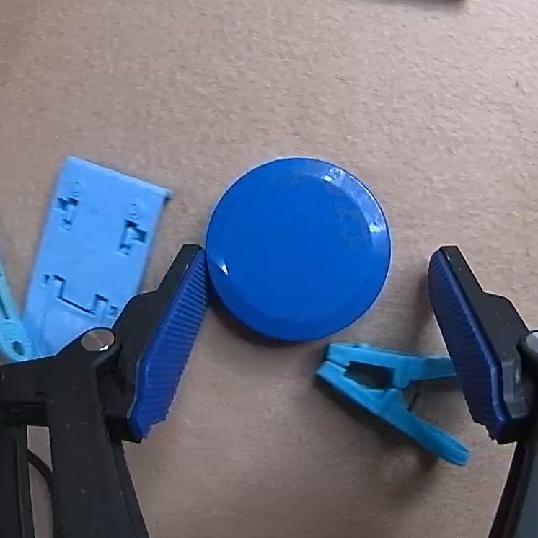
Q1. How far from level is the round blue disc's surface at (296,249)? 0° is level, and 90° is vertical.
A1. 4 degrees

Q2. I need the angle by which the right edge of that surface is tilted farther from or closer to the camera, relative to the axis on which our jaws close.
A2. 0 degrees

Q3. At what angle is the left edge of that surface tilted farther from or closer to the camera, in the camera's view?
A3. 3 degrees farther

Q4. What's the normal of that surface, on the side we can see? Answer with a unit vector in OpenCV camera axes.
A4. (-0.11, 0.03, -0.99)

